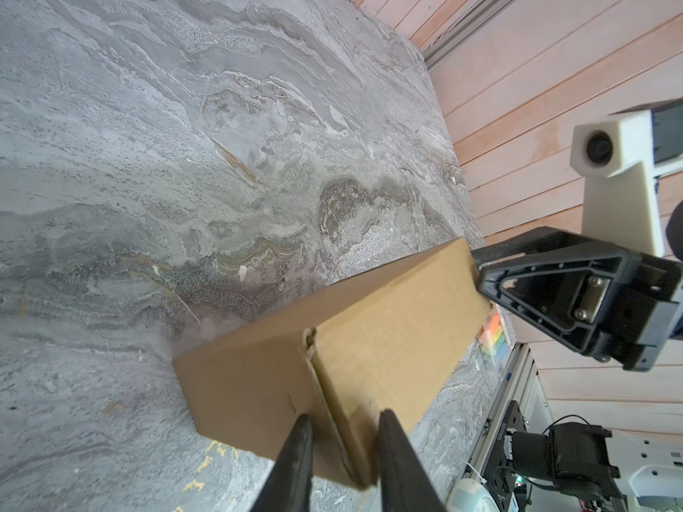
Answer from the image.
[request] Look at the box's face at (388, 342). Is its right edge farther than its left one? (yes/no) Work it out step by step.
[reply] Normal (right, down, forward): (0.71, -0.26, -0.66)
Result: yes
